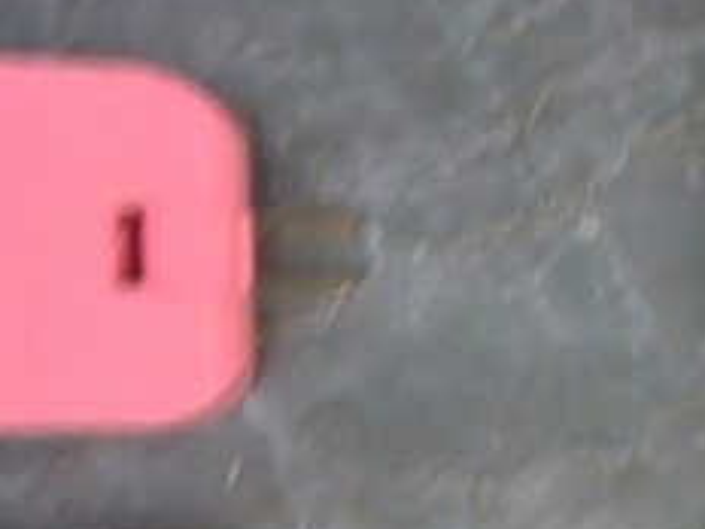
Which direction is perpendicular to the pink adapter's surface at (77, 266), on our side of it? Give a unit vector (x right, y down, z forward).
[-0.16, -0.09, -0.98]
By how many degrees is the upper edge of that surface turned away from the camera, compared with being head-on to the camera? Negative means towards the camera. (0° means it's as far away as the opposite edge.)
5
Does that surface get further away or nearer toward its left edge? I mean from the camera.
Further away
